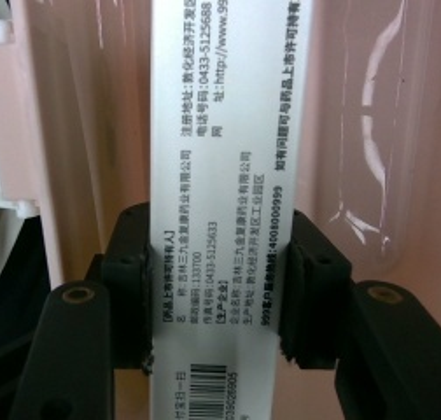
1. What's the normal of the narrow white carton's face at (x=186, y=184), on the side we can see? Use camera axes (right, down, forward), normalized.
[0.09, 0.26, -0.96]
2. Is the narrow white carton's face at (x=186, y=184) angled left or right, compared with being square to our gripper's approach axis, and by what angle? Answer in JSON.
{"direction": "left", "degrees": 2}
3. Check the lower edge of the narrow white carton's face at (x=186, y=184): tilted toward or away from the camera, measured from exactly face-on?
away
